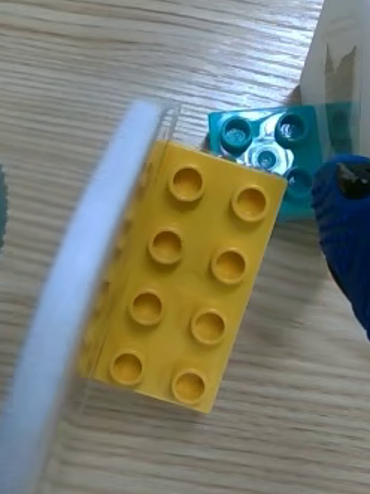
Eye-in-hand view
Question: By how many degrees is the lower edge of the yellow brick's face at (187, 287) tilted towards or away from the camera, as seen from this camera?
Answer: 17° away

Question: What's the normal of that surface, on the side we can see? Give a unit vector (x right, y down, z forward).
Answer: (0.03, 0.22, -0.97)

